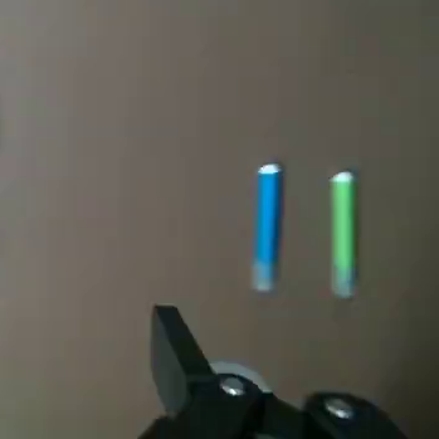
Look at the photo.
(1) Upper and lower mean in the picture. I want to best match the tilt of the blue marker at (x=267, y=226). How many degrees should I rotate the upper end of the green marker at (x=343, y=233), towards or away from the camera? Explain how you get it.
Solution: Ends: upper (x=344, y=171); lower (x=343, y=297)
Axis, lower to upper (right, down, forward): [-0.03, -0.89, -0.44]
Other ends: upper (x=271, y=163); lower (x=263, y=291)
Other axis, lower to upper: [0.05, -0.90, -0.42]
Result: Turn it 2° away from the camera
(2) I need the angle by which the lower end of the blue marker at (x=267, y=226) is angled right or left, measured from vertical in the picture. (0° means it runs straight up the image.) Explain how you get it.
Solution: Ends: lower (x=263, y=291); upper (x=271, y=163)
Result: 3° left
